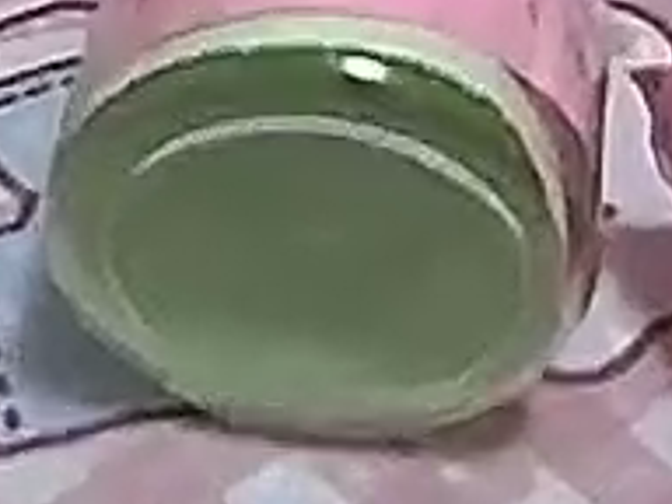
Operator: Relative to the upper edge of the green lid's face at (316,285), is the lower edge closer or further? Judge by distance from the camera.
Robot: Further.
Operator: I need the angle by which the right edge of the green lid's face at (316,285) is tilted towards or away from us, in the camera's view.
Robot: Towards us by 11 degrees.
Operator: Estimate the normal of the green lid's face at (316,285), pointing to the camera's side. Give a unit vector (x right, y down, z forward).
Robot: (-0.11, 0.73, -0.67)
